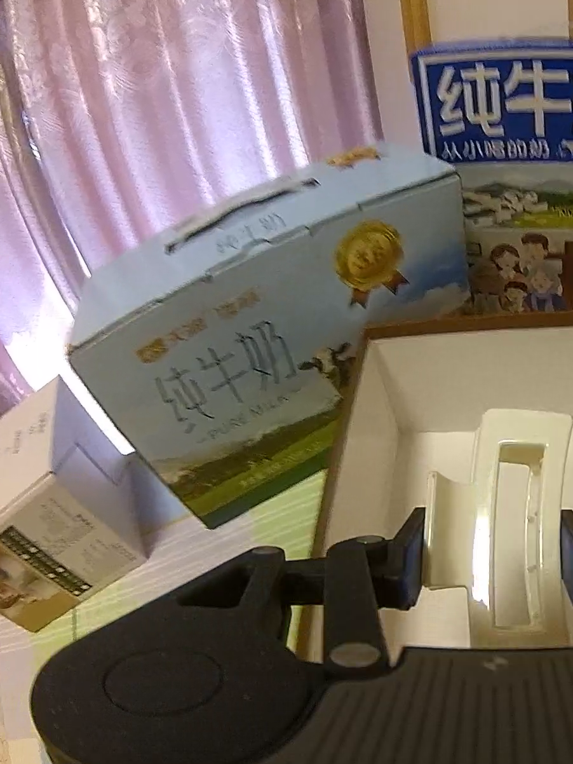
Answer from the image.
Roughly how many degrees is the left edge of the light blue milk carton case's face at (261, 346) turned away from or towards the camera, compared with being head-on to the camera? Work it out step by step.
Normal (right, down, forward): [0.27, 0.57, -0.78]
Result: towards by 15 degrees
